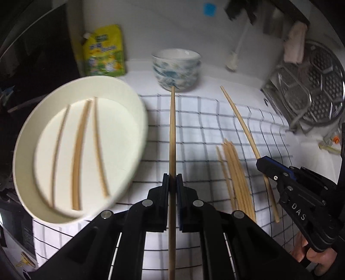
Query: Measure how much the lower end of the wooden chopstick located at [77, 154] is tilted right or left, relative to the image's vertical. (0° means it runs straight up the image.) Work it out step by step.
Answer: Ends: lower [76, 210]; upper [89, 99]
Result: 6 degrees left.
